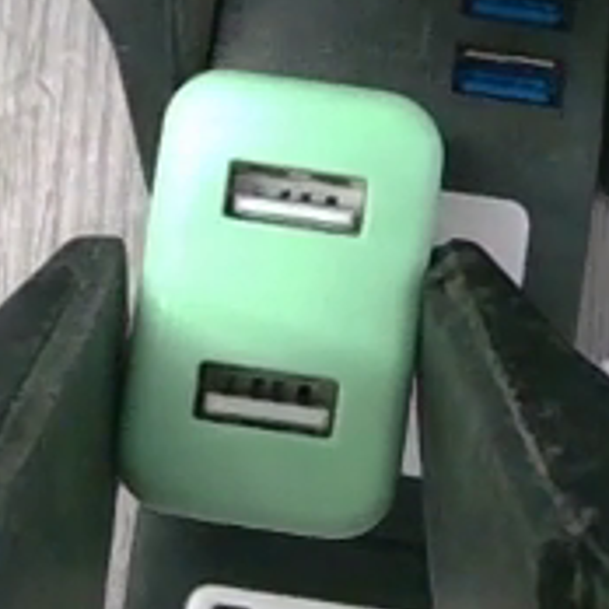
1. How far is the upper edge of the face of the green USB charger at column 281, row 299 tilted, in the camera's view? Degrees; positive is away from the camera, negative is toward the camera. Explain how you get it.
Normal (right, down, forward): (0.02, -0.03, -1.00)
Result: 2
